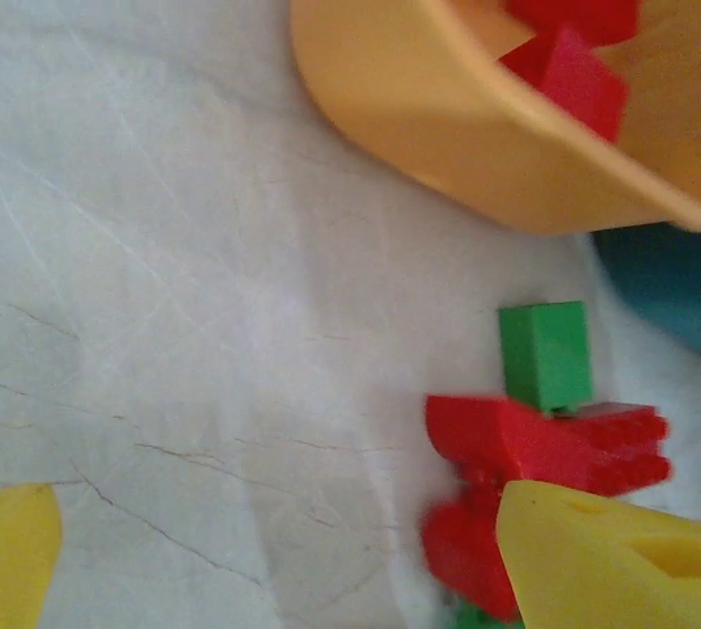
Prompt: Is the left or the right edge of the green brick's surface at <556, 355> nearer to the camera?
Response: left

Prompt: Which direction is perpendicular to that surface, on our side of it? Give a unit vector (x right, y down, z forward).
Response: [0.55, -0.06, -0.84]

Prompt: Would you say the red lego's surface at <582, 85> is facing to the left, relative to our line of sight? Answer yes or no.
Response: no

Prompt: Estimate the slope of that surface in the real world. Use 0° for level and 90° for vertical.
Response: 2°

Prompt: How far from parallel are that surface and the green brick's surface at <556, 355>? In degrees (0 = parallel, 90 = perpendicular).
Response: 1°

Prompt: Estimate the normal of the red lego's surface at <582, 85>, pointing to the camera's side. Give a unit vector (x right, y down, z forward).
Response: [0.55, -0.04, -0.83]

